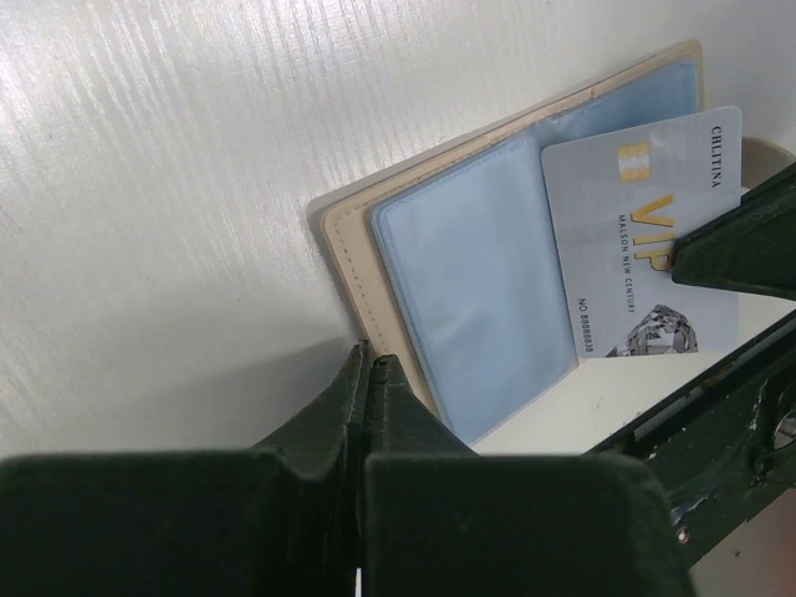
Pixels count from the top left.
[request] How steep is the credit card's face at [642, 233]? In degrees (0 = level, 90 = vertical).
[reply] 46 degrees
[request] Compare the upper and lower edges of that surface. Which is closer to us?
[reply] Upper
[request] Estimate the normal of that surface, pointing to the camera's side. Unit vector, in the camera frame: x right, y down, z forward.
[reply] (-0.30, 0.53, -0.79)
